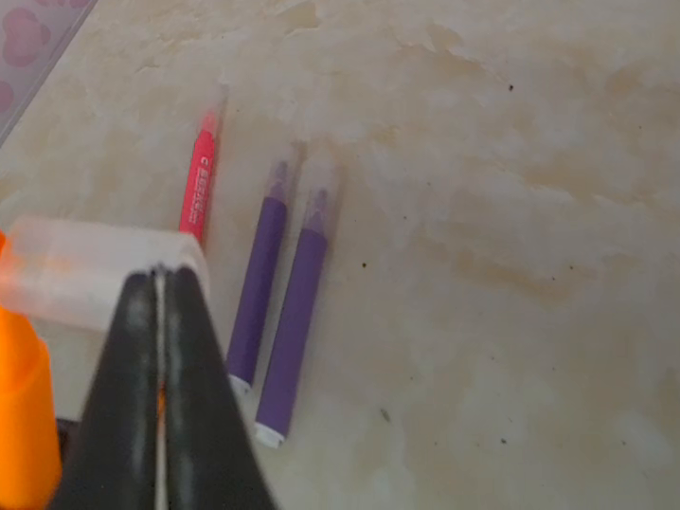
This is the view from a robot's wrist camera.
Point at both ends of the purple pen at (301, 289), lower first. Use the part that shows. (267, 446) and (331, 152)
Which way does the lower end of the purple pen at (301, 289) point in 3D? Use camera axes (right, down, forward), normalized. x=-0.25, y=0.90, z=-0.36
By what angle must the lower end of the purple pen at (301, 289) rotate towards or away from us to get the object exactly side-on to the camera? turn it away from us by 18 degrees
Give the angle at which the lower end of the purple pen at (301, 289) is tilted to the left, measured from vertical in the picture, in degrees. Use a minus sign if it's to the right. 12
